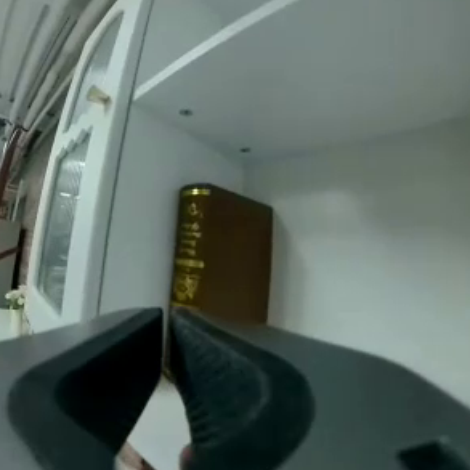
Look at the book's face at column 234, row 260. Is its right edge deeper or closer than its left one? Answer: Deeper
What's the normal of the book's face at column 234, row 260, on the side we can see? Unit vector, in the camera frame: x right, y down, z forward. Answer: x=0.81, y=-0.01, z=-0.59
